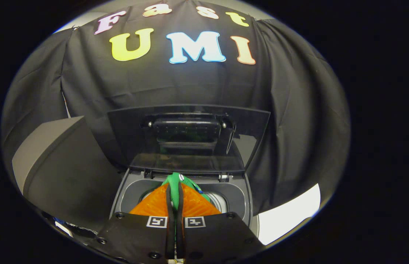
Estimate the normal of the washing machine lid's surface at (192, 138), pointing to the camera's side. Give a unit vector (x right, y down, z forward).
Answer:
(0.01, 0.49, -0.87)
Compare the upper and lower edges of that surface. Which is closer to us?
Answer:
The upper edge.
